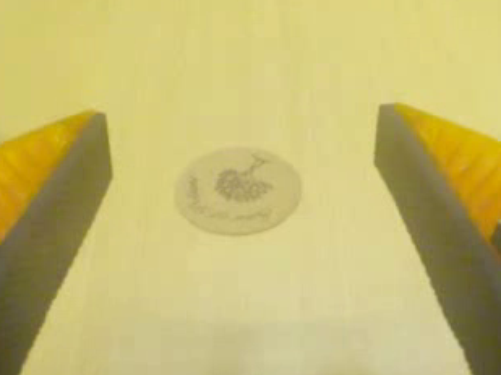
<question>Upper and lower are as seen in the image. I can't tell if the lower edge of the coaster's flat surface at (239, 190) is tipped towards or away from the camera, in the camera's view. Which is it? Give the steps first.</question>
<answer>Normal (right, down, forward): x=-0.08, y=-0.49, z=-0.87
Result: towards the camera</answer>
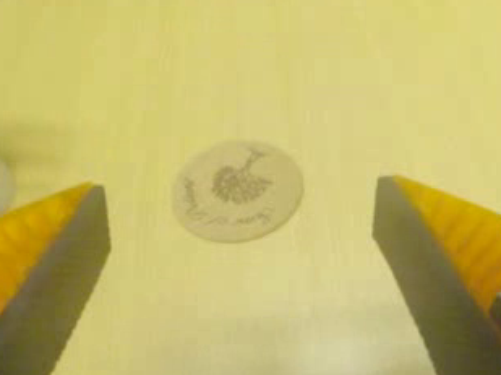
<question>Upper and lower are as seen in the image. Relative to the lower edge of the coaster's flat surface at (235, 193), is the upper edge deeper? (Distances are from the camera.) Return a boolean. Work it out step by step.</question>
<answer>Normal (right, down, forward): x=-0.20, y=-0.48, z=-0.85
Result: true</answer>
